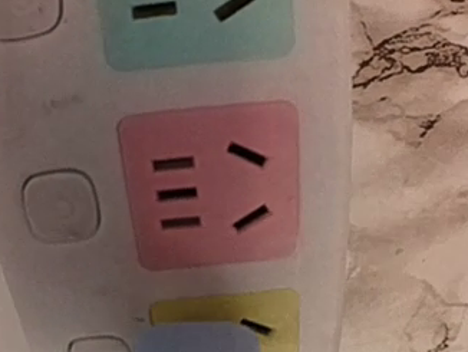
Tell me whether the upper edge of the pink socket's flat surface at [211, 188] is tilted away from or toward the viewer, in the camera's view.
toward
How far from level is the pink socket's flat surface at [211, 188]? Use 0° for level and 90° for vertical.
1°
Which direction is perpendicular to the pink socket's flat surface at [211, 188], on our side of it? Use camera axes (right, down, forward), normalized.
x=0.10, y=0.37, z=-0.92
